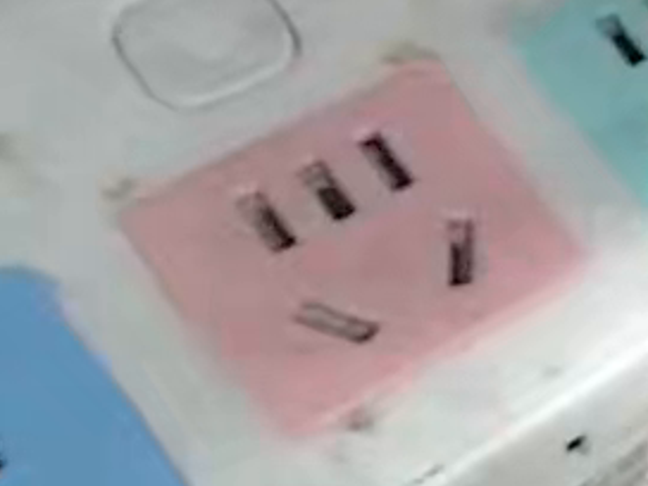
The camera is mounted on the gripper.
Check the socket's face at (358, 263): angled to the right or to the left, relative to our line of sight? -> Left.
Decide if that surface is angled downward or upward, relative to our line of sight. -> Up.
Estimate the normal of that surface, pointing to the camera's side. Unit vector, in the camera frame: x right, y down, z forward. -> (-0.14, -0.46, -0.88)
